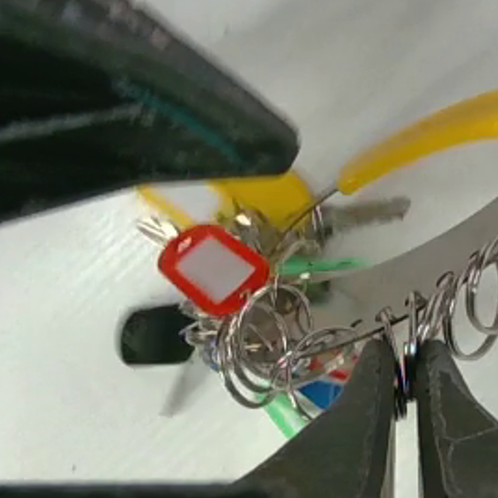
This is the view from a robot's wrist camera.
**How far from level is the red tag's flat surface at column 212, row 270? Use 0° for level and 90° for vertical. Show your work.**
Normal (right, down, forward): x=-0.38, y=-0.59, z=-0.71
Up: x=-0.28, y=0.07, z=-0.96
Result: 42 degrees

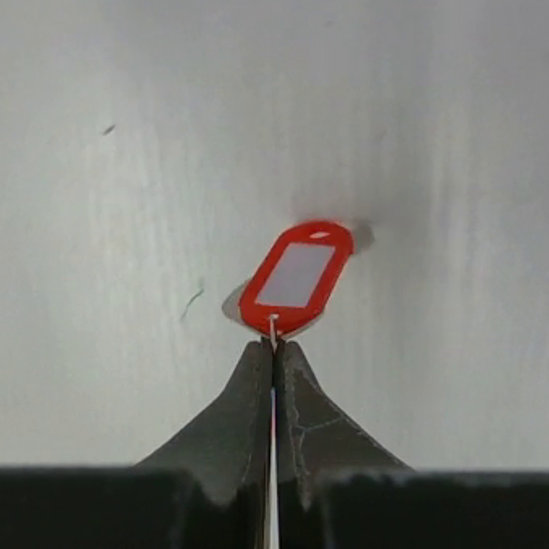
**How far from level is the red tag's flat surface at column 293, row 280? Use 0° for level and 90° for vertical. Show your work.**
Normal (right, down, forward): x=-0.04, y=-0.83, z=-0.56
Up: x=-0.14, y=0.36, z=-0.92
Result: 77 degrees

